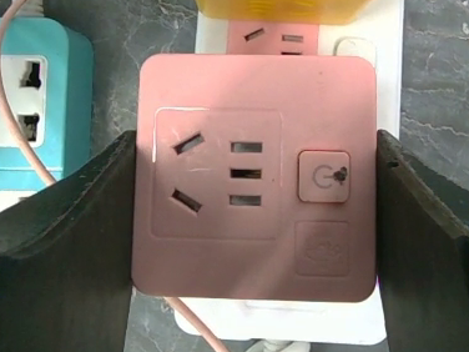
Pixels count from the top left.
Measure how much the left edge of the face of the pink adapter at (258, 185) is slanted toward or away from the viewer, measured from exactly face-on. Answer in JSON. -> {"direction": "away", "degrees": 2}
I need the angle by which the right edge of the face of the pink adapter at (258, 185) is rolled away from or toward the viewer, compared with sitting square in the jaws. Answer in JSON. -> {"direction": "toward", "degrees": 2}
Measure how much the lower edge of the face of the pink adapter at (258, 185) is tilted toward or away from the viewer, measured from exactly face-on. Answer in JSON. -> {"direction": "away", "degrees": 2}
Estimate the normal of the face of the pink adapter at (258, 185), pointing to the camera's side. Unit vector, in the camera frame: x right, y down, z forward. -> [-0.08, 0.02, -1.00]
